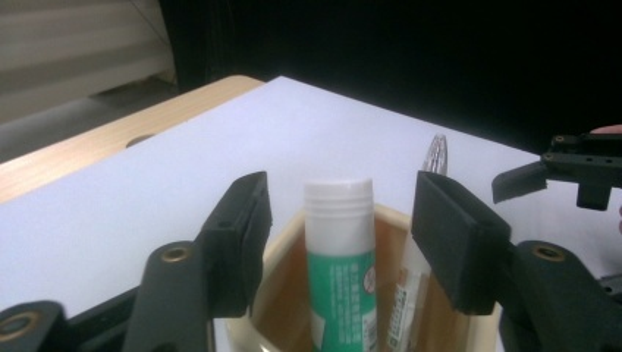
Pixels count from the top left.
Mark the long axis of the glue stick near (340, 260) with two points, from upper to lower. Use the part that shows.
(337, 181) and (344, 351)
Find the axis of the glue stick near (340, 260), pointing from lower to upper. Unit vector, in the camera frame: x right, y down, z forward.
[-0.04, -1.00, 0.02]
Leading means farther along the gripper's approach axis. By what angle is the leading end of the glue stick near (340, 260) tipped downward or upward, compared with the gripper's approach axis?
Up by 70 deg
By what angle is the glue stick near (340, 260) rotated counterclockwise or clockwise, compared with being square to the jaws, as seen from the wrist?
CCW by 3 deg
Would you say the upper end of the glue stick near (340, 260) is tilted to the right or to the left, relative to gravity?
Left
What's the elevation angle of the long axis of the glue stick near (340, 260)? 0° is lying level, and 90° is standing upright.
50 deg
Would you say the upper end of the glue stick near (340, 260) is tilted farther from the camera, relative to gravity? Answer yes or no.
Yes
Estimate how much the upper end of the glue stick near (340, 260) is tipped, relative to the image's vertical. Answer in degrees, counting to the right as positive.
-3
